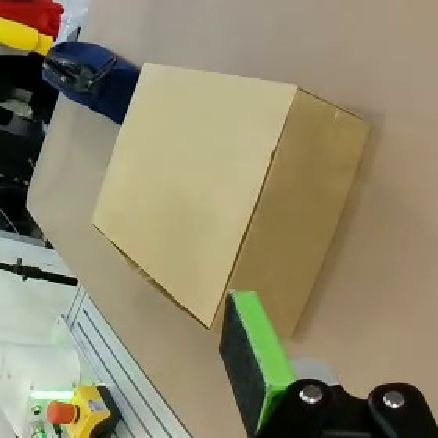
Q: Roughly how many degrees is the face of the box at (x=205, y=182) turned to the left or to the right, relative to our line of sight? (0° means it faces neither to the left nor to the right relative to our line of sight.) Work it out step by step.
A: Normal (right, down, forward): [-0.77, -0.20, -0.60]
Result: 54° left
